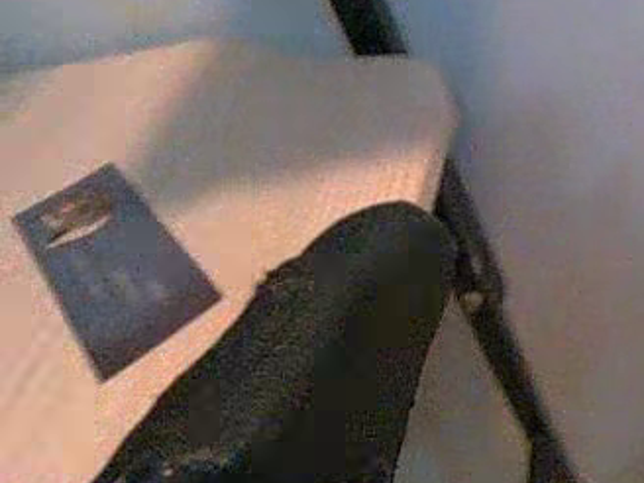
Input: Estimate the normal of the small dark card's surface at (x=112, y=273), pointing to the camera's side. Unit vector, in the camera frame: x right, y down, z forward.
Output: (-0.36, -0.71, -0.61)
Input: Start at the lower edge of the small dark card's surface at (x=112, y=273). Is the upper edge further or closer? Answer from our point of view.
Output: Further
